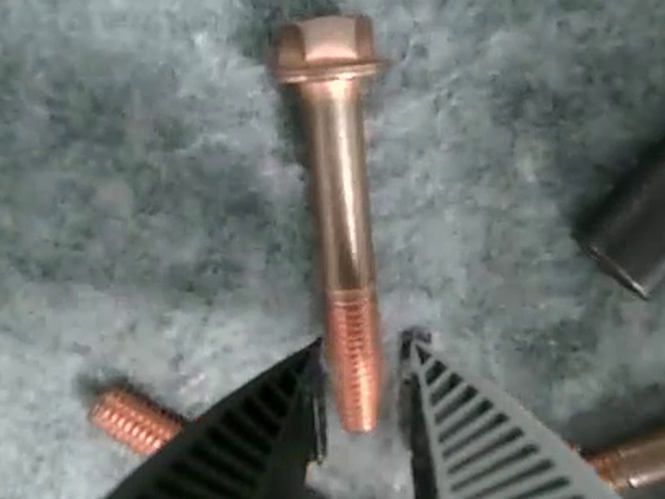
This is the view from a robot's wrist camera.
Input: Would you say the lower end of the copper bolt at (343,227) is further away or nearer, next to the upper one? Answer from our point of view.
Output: Further away.
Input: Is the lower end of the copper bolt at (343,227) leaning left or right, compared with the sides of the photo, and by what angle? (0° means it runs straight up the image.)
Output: 5° right.
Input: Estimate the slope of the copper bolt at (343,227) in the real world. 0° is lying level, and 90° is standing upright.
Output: 4°.
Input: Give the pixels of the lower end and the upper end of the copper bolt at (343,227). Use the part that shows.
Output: (360,431) and (326,17)
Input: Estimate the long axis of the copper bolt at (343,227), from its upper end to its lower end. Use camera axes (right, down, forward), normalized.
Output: x=0.08, y=0.96, z=0.27
